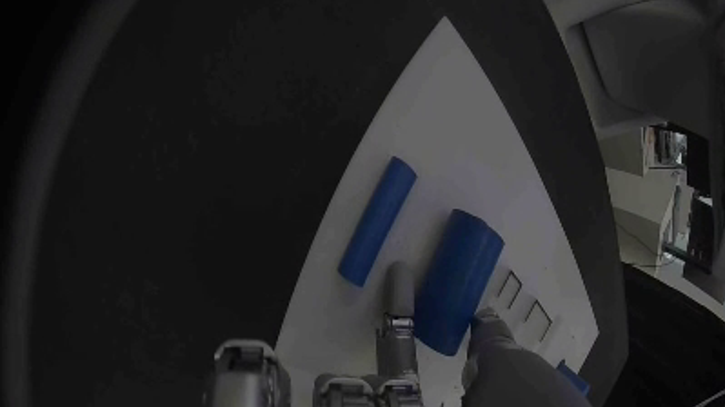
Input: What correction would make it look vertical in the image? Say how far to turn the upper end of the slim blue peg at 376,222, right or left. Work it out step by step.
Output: Ends: upper 406,164; lower 348,282
Result: Turn it 26° left
